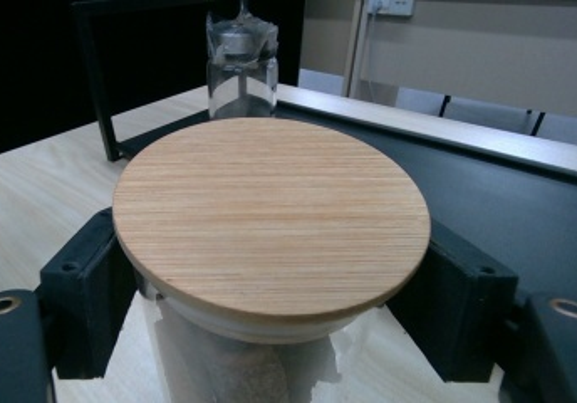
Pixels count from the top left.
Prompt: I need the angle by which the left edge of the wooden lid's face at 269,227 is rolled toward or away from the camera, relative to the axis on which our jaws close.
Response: 0 degrees

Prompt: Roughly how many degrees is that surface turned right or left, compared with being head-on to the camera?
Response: 8 degrees right

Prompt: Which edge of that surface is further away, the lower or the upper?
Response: The upper edge

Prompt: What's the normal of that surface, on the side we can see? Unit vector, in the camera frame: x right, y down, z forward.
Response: (0.13, -0.75, -0.65)

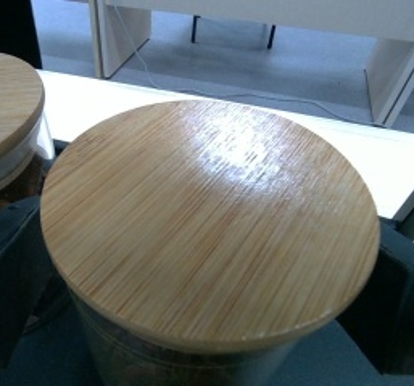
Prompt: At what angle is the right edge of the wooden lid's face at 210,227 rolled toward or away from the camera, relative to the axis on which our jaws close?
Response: 2 degrees toward the camera

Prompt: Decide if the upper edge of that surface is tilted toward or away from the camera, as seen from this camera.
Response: Away from the camera

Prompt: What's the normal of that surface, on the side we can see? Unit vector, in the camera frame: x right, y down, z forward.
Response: (0.11, -0.67, -0.74)

